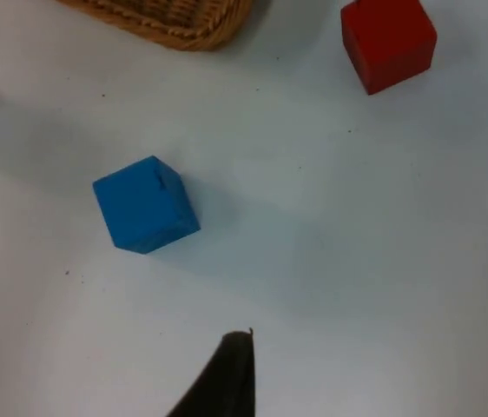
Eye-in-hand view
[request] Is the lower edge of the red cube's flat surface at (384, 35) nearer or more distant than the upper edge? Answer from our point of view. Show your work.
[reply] Normal (right, down, forward): x=-0.21, y=-0.19, z=-0.96
Result: Nearer.
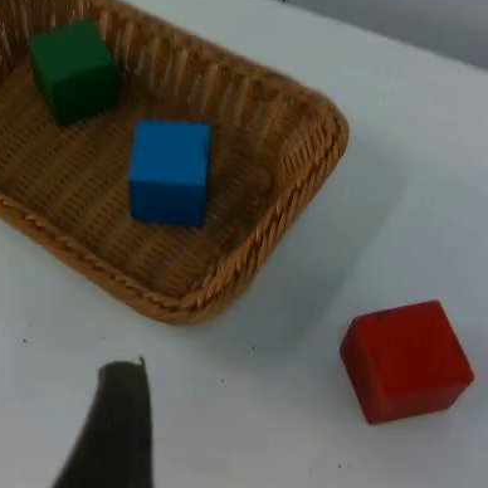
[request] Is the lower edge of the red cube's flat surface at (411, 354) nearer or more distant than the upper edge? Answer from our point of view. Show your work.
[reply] Normal (right, down, forward): x=0.08, y=-0.49, z=-0.87
Result: Nearer.
